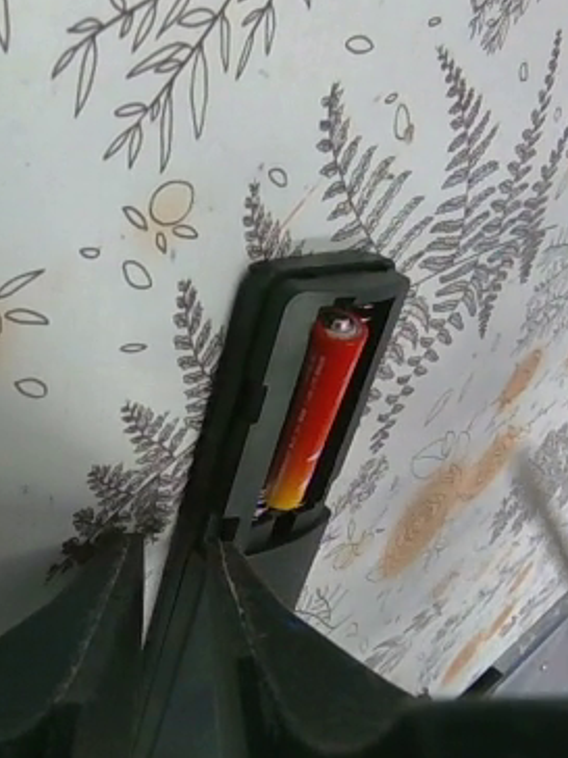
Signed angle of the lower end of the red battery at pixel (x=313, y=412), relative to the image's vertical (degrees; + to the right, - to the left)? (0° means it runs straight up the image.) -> -20
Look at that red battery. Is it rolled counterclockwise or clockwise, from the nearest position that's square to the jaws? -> CW
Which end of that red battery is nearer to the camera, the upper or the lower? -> Upper
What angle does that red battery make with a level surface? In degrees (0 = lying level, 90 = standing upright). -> 4°
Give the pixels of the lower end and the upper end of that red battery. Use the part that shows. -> (x=278, y=511) and (x=349, y=311)
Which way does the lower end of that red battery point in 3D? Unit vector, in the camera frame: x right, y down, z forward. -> x=-0.26, y=0.82, z=0.52
